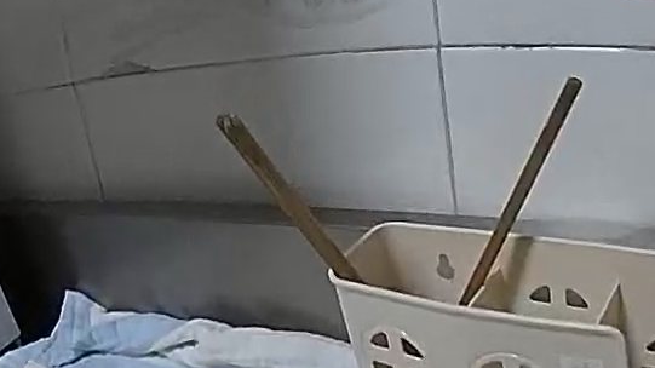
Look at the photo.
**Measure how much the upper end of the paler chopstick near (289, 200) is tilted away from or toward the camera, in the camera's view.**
25° toward the camera

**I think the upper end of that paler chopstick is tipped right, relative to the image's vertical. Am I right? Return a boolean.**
False

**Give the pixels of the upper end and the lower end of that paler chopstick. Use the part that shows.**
(221, 114) and (357, 287)

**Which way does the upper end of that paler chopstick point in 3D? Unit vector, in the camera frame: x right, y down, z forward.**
x=-0.54, y=-0.72, z=-0.43

